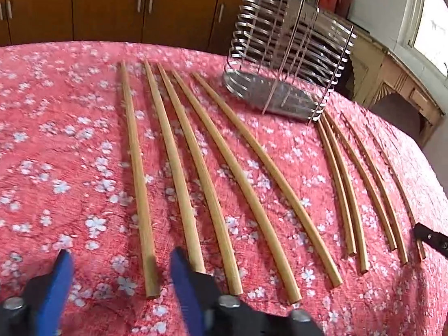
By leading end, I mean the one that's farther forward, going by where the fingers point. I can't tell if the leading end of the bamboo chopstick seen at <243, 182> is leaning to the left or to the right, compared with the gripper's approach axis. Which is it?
left
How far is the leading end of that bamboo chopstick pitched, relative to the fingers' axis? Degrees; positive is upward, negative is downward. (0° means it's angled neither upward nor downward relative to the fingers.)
37
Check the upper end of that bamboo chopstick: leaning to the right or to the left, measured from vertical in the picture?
left
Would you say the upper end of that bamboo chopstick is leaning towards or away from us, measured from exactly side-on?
away
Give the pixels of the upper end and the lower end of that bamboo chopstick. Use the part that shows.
<171, 70> and <296, 302>
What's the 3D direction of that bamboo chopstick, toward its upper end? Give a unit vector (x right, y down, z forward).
[-0.40, -0.73, 0.55]
